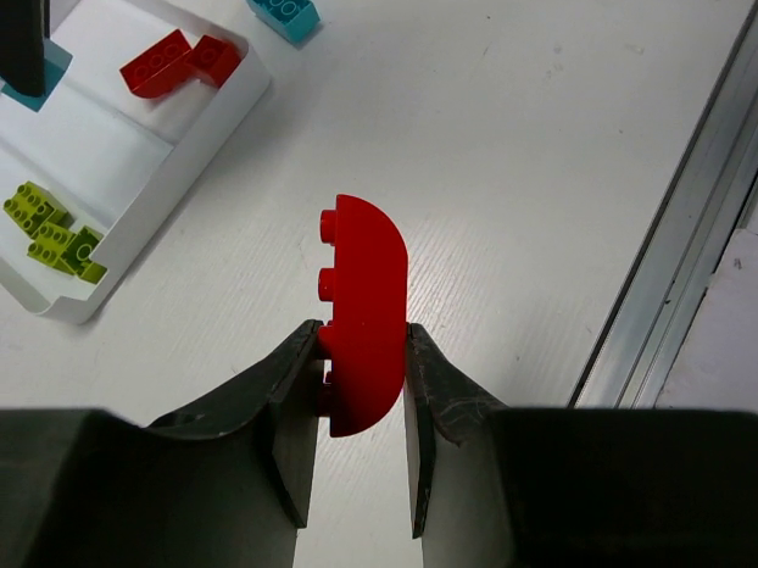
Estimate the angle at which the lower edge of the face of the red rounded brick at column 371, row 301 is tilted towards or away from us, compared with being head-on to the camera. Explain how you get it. Normal (right, down, forward): (0.07, 0.03, -1.00)
Result: Away from us by 4°.
